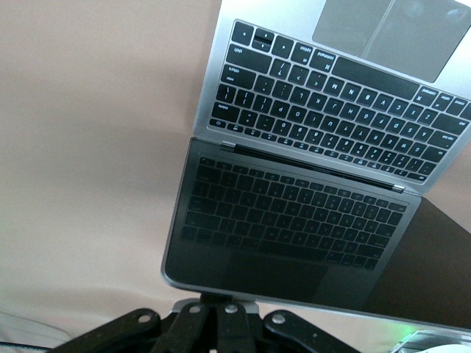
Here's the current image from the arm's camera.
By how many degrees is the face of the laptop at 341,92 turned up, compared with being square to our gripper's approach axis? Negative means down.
-28
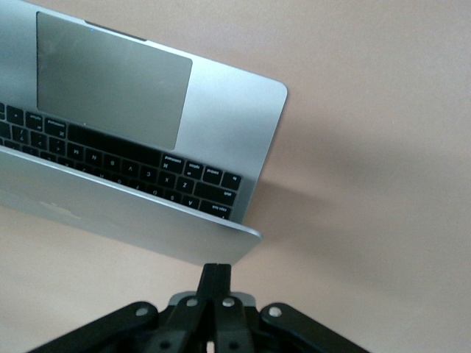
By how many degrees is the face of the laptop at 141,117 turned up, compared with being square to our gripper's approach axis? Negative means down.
-16
